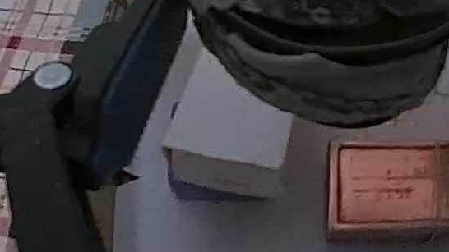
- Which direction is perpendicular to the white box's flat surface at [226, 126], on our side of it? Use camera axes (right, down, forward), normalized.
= (-0.04, -0.51, -0.86)
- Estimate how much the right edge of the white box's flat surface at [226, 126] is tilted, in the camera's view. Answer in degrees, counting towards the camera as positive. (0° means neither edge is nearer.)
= 3
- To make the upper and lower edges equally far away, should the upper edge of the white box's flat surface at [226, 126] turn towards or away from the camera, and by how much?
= turn it towards the camera by 31°
